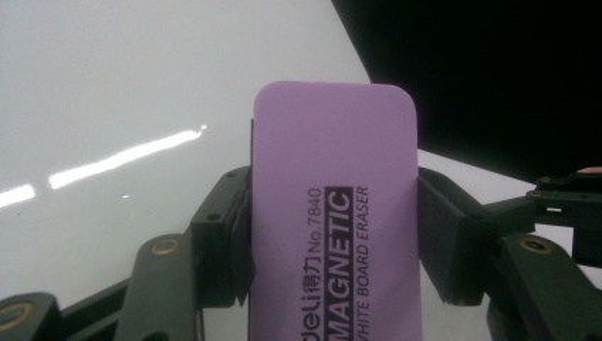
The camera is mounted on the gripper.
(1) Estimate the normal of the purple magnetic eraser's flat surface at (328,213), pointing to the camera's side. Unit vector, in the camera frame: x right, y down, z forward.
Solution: x=0.05, y=-0.10, z=-0.99
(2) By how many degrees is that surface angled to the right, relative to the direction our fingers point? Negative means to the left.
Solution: 3
